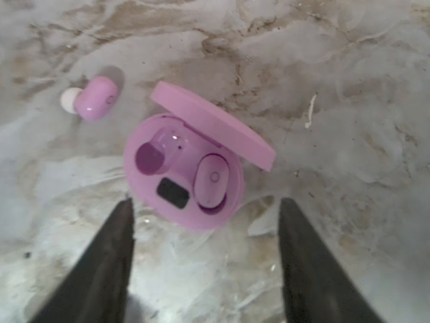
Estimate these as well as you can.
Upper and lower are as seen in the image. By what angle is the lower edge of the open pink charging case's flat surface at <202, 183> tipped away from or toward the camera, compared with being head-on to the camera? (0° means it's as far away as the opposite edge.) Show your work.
Normal (right, down, forward): x=0.02, y=0.34, z=-0.94
Result: 23 degrees away
